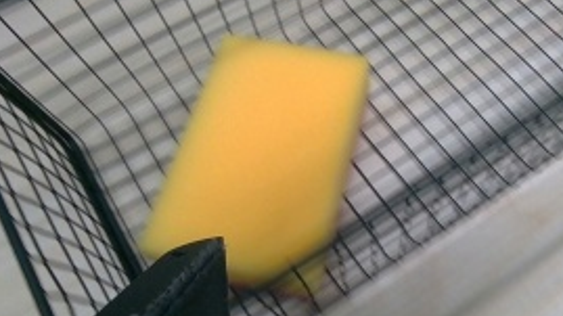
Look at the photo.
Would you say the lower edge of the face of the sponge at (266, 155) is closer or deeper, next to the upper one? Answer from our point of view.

closer

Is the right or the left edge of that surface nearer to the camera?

the right edge

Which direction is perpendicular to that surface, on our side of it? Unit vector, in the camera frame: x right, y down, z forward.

x=-0.16, y=-0.47, z=-0.87

